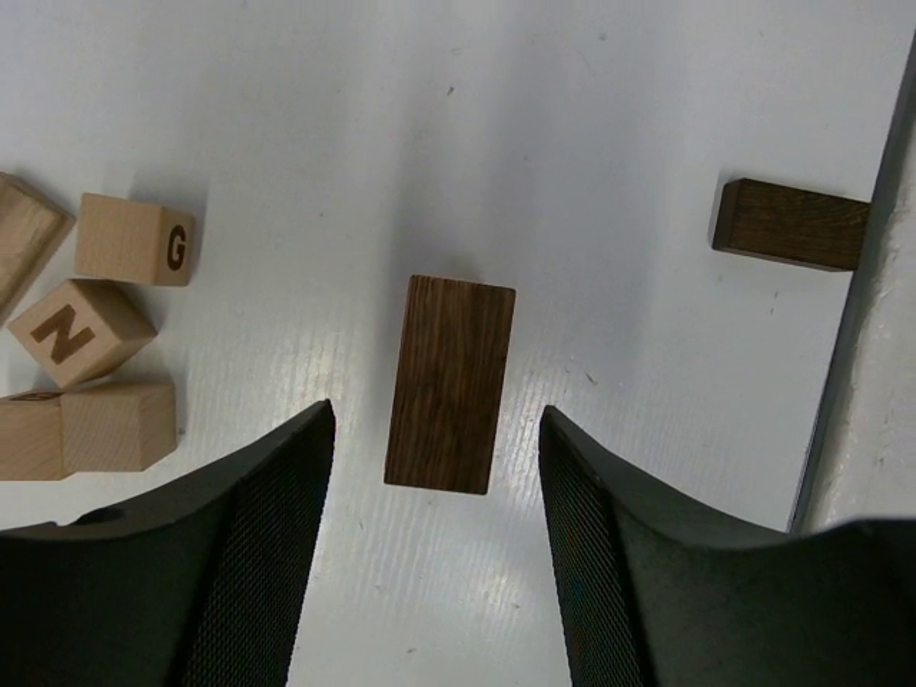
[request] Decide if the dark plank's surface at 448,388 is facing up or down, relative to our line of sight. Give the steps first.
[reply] Normal (right, down, forward): (0.05, 0.08, -1.00)
Result: down
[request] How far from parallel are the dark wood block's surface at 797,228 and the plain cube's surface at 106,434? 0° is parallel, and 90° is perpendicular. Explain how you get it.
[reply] Normal (right, down, forward): (0.06, 0.09, -0.99)
Other normal: (0.09, 0.10, -0.99)
Result: 2 degrees
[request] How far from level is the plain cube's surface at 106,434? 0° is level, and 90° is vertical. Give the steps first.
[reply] Normal (right, down, forward): (0.09, 0.10, -0.99)
Up: (0.06, 0.09, -0.99)
Result: 2 degrees
